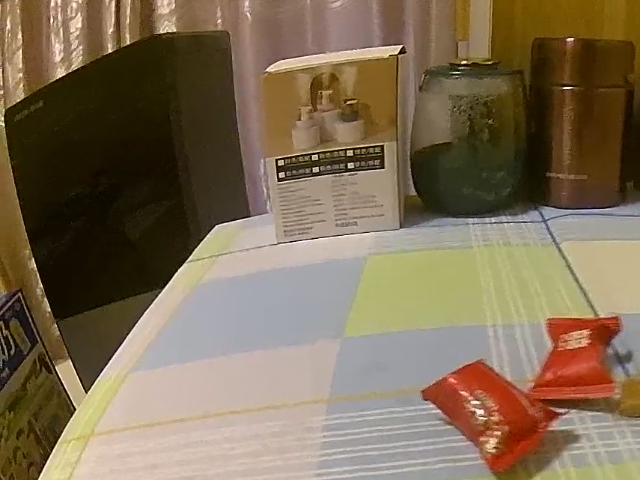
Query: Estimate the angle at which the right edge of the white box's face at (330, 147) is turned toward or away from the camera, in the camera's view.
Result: toward by 11 degrees
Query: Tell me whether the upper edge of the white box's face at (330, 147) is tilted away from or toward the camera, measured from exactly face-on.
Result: toward
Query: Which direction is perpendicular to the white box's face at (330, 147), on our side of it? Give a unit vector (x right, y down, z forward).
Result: [-0.19, 0.33, -0.92]
